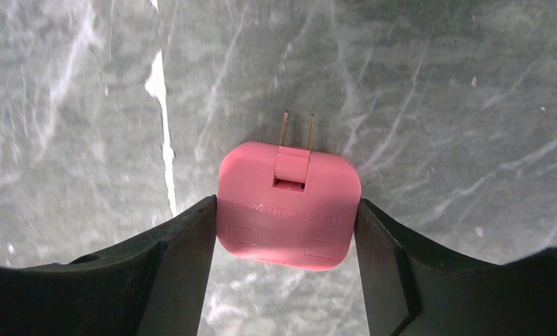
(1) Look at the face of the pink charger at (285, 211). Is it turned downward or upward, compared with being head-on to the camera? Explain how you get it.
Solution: Normal (right, down, forward): x=-0.12, y=0.21, z=-0.97
Result: Down
